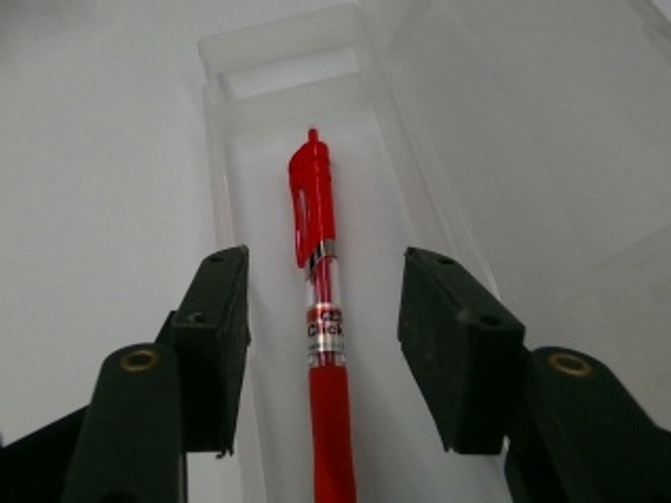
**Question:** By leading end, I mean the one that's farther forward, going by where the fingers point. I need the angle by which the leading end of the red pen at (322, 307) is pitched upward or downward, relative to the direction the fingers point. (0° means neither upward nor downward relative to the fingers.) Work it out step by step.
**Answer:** Ends: upper (306, 130); lower (338, 502)
Axis, lower to upper (right, down, forward): x=-0.09, y=-0.88, z=0.46
Fingers: x=-0.12, y=-0.31, z=0.94
Result: 44° upward

